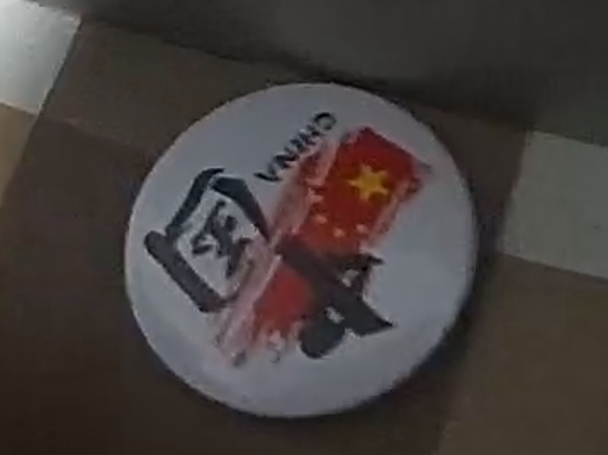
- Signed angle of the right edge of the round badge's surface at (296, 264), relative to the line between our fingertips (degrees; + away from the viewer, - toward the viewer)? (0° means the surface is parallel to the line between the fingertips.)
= -11
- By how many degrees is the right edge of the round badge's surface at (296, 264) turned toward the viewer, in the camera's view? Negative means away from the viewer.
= 12
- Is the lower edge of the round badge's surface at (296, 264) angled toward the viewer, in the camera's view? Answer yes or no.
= Yes.
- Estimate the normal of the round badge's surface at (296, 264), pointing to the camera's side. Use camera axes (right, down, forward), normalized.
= (-0.19, -0.33, -0.93)
